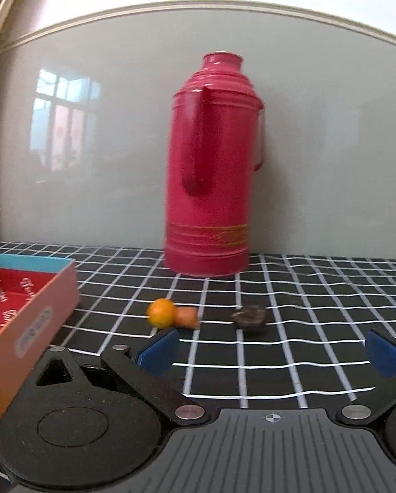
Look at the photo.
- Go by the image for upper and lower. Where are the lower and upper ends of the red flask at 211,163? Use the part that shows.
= 201,276 and 229,52
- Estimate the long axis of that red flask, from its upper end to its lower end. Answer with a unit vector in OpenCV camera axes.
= [-0.06, 0.94, 0.33]
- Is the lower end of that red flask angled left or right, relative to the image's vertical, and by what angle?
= 7° left
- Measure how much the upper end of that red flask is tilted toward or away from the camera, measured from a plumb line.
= 2° toward
